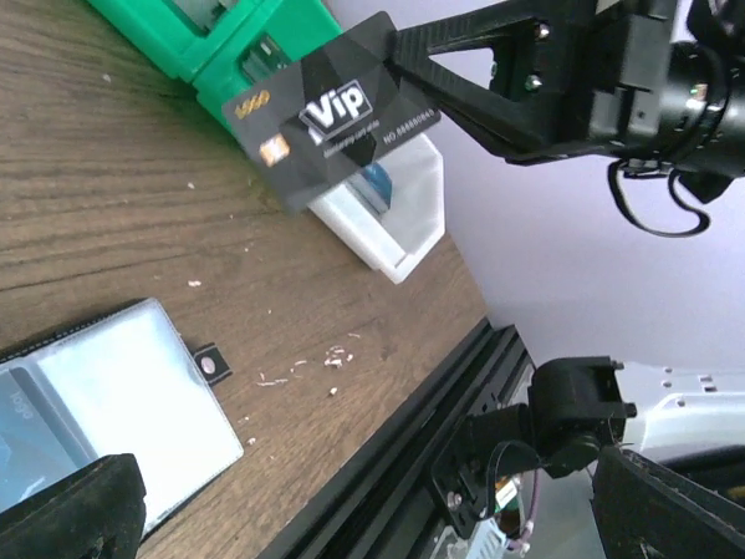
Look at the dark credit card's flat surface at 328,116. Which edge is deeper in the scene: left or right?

the right edge

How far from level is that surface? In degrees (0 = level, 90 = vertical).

50°

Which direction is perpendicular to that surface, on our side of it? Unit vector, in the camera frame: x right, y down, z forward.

(0.23, 0.02, -0.97)

